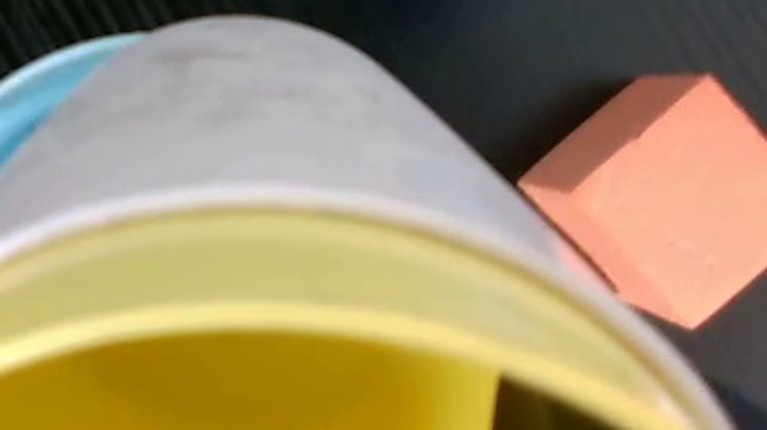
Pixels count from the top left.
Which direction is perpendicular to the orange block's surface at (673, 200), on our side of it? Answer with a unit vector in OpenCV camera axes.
[0.19, 0.06, -0.98]
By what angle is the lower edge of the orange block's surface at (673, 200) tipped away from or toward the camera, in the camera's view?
3° away from the camera.
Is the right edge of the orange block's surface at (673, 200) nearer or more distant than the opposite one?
More distant.
